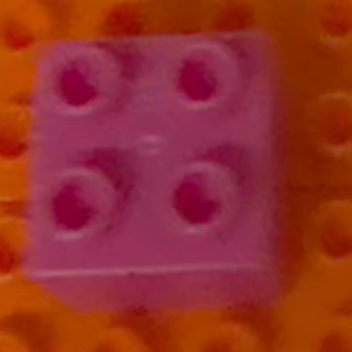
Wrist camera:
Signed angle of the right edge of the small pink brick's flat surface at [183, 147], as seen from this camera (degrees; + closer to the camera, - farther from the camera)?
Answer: 11
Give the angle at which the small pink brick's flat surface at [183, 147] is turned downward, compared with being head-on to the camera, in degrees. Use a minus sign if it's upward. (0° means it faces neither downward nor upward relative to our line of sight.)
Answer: -18
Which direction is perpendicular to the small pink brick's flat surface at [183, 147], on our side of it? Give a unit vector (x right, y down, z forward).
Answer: [-0.18, -0.28, -0.94]
